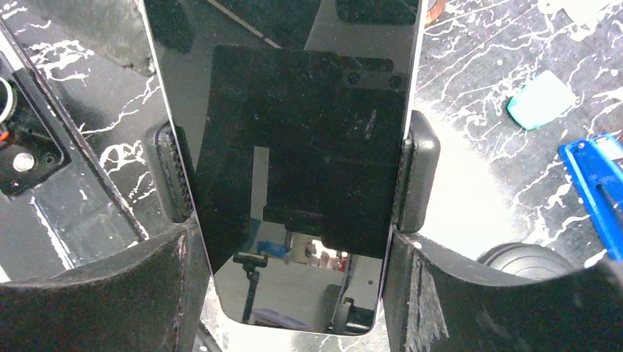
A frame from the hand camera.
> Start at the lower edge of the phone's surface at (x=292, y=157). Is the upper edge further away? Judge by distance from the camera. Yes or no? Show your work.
Normal (right, down, forward): x=-0.09, y=0.51, z=-0.85
Result: No.
